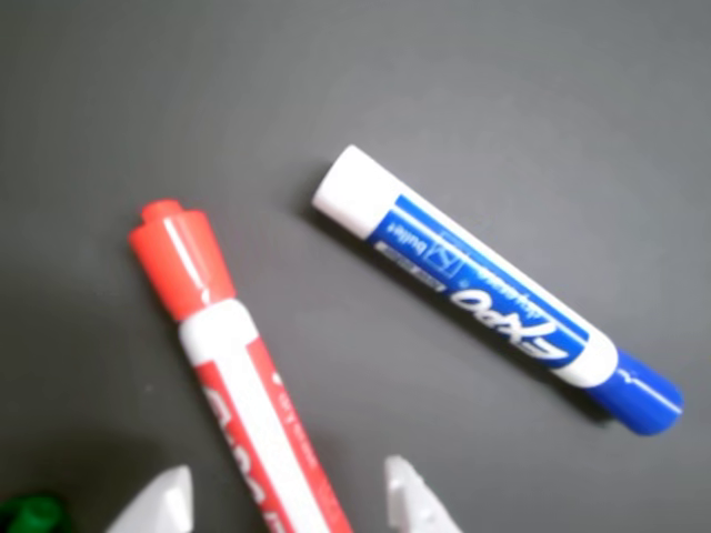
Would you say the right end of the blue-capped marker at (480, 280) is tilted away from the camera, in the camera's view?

Yep.

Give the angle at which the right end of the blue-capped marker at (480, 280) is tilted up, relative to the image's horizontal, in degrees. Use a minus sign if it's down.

-36

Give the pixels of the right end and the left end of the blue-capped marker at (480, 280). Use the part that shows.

(673, 422) and (330, 170)

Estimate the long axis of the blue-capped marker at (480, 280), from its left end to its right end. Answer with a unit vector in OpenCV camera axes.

[0.81, 0.57, 0.10]

